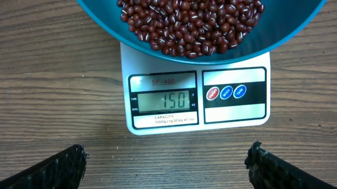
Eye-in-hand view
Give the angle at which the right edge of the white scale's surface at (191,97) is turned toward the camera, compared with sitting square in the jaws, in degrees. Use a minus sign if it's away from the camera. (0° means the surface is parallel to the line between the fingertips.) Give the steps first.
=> Normal (right, down, forward): x=0.06, y=0.10, z=-0.99
Line between the fingertips: x=1.00, y=0.01, z=0.00
Result: -3
